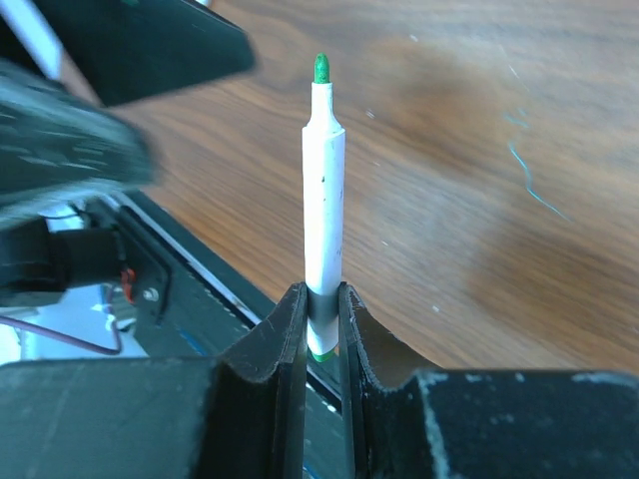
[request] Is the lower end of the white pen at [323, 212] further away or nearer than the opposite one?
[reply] Further away
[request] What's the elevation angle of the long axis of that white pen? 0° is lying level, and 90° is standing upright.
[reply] 16 degrees
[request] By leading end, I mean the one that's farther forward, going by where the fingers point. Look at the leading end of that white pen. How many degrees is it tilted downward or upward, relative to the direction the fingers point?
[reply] Upward by 68 degrees
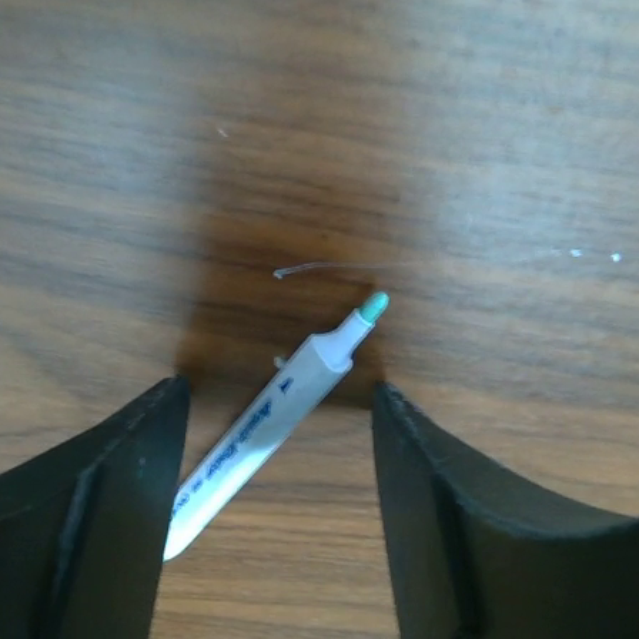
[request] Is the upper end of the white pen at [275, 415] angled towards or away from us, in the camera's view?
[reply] Towards us
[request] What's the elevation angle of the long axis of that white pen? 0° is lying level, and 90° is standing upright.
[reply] 3 degrees
